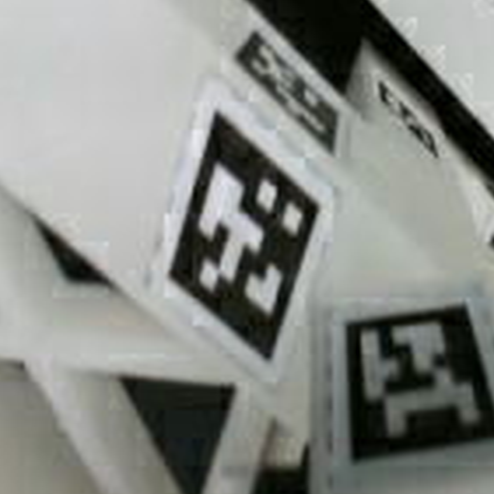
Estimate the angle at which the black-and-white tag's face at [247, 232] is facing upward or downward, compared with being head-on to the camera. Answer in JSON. {"direction": "down", "degrees": 20}
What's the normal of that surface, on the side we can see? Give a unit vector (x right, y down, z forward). [-0.18, 0.35, -0.92]
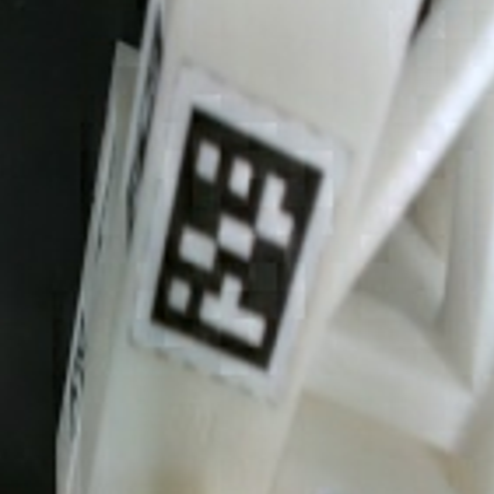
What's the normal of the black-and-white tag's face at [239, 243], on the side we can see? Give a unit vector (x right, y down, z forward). [0.15, 0.49, -0.86]
